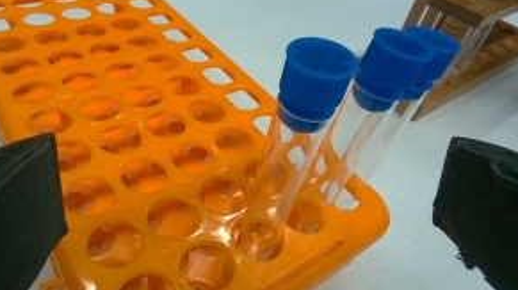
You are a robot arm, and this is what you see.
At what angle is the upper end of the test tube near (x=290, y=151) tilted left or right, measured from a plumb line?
2 deg left
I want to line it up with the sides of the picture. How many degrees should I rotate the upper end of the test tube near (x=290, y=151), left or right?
turn it 19 deg left
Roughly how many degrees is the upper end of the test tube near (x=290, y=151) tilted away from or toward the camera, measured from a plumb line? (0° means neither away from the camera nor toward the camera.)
6 deg toward the camera
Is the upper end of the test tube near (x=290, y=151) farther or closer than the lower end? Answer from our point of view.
closer
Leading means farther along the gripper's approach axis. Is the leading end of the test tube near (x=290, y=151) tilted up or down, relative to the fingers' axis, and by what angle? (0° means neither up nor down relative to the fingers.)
59 deg down
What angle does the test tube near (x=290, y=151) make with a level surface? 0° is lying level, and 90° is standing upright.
83 deg
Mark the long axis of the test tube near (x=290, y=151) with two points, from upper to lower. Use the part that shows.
(x=328, y=41) and (x=252, y=259)
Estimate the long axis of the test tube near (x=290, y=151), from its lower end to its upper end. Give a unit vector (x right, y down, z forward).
[0.15, -0.64, -0.76]
